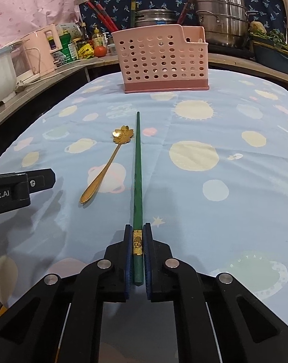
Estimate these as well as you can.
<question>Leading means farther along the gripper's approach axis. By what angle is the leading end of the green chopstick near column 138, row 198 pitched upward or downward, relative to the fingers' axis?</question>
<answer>31° up</answer>
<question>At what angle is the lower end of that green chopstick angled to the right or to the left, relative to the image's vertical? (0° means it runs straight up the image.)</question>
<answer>0°</answer>
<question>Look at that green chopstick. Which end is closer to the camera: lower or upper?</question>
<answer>Lower</answer>
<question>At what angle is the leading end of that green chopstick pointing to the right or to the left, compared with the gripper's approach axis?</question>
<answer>0°</answer>
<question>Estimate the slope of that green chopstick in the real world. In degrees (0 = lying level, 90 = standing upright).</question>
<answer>4°</answer>
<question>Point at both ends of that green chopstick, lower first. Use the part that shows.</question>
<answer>column 138, row 285 and column 137, row 111</answer>
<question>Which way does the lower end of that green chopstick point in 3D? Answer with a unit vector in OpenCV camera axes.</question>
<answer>[0.03, 0.69, -0.72]</answer>
